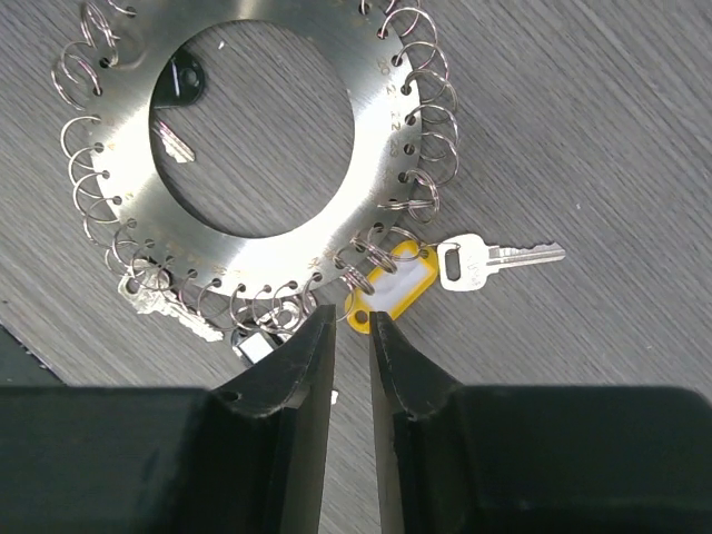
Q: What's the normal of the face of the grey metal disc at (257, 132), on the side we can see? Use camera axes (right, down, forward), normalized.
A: [-0.09, 0.20, -0.98]
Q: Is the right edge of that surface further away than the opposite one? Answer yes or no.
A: no
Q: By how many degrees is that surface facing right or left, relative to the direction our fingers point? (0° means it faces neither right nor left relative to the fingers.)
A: 6 degrees left
